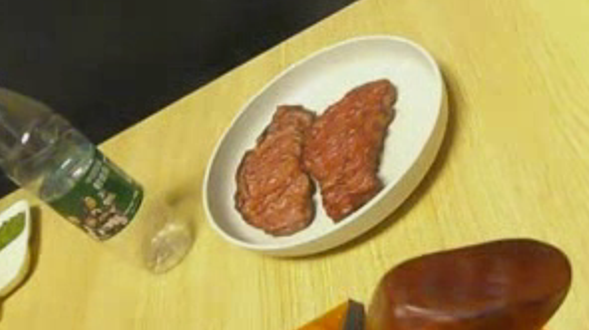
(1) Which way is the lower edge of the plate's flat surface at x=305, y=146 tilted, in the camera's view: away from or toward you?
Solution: toward me
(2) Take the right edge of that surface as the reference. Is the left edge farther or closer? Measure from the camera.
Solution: farther
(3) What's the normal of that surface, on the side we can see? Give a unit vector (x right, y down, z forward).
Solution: [-0.59, -0.54, -0.60]
